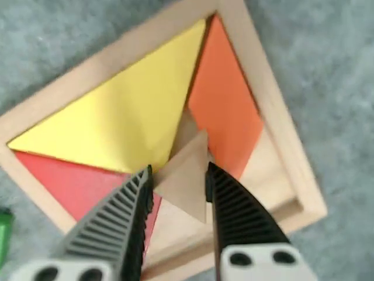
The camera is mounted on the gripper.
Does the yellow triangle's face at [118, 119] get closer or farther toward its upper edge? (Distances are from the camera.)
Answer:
closer
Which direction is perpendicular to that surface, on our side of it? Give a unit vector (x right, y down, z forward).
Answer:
x=0.00, y=0.49, z=-0.87
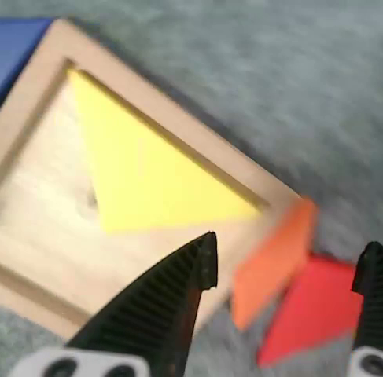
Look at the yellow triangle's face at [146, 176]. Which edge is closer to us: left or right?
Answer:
the right edge
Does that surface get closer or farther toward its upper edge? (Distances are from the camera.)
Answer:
closer
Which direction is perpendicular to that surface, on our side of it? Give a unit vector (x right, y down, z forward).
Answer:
x=-0.07, y=0.33, z=-0.94
